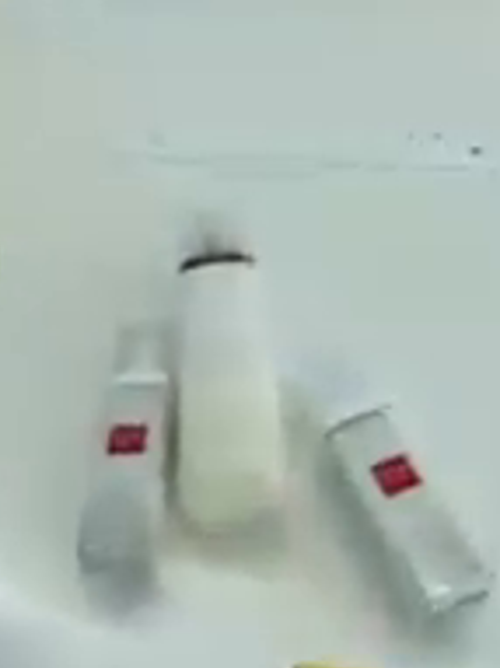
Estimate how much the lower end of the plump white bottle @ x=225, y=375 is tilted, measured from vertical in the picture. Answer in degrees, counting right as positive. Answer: 4
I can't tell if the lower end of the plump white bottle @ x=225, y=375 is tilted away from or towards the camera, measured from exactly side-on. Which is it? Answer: Towards.
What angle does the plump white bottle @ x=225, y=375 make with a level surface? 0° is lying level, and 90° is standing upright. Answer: 5 deg.
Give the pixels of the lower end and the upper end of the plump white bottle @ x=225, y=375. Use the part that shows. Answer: x=233, y=530 and x=210, y=221
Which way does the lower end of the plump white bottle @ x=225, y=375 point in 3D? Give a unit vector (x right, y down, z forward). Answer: [0.09, 0.71, -0.70]
